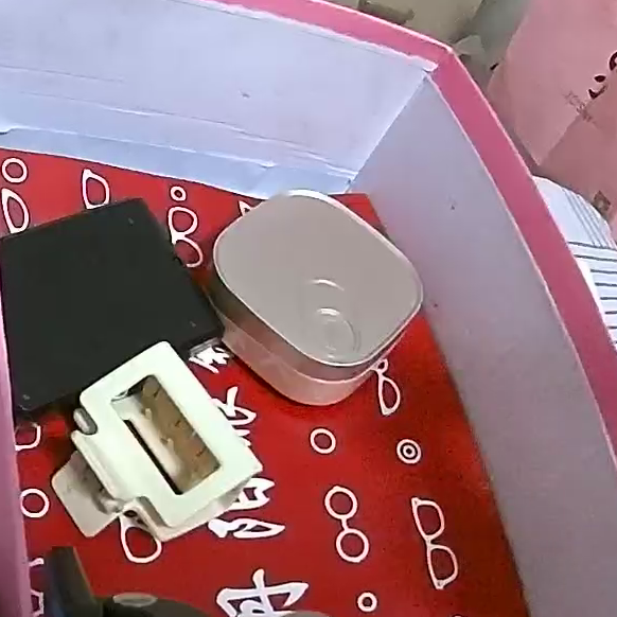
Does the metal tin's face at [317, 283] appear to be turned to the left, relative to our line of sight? no
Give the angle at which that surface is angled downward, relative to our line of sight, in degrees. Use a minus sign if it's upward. -40
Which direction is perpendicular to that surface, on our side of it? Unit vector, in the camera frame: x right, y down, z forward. (0.28, -0.59, -0.76)
